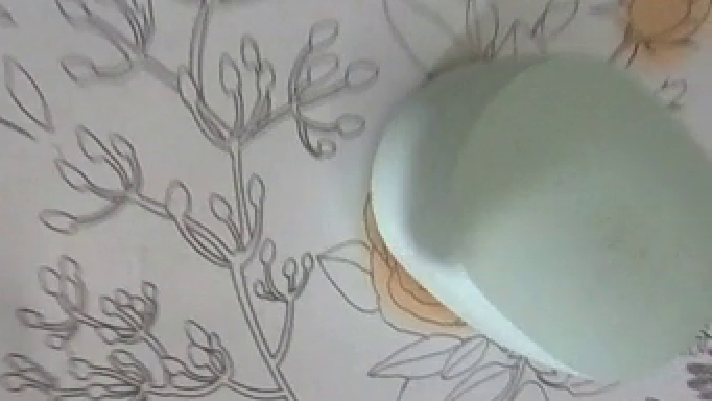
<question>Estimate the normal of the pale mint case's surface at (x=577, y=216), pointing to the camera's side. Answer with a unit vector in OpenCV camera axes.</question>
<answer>x=0.52, y=0.09, z=-0.85</answer>
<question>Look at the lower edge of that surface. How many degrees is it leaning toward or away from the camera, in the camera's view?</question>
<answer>9° away</answer>
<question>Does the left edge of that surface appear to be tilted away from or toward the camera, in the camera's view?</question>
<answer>toward</answer>
